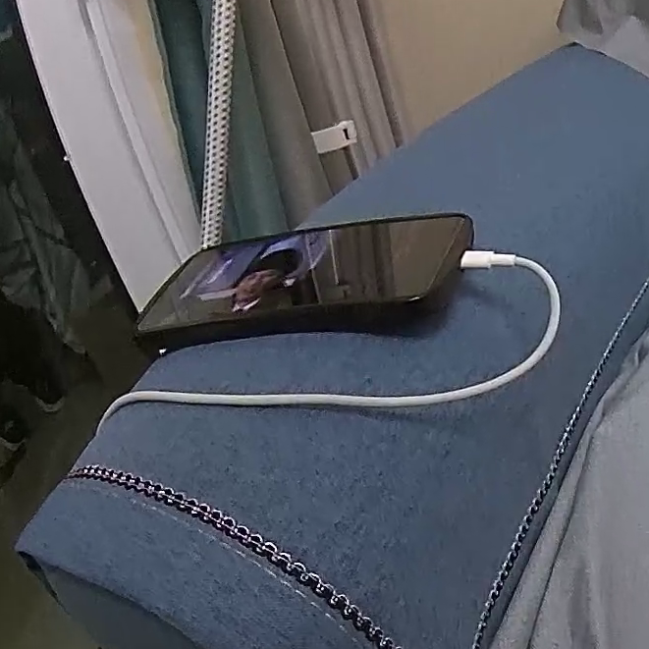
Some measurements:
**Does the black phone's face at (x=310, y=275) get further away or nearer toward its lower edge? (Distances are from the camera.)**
Nearer.

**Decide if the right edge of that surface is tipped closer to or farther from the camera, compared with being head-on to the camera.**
Closer.

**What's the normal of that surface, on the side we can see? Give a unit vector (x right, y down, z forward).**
(-0.30, -0.80, -0.52)

